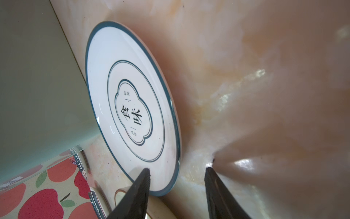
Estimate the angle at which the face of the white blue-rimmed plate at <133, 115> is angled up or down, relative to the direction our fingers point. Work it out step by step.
Normal (right, down, forward): x=-0.63, y=0.30, z=-0.72
Fingers: x=0.00, y=-0.48, z=0.88
Result: 6 degrees up
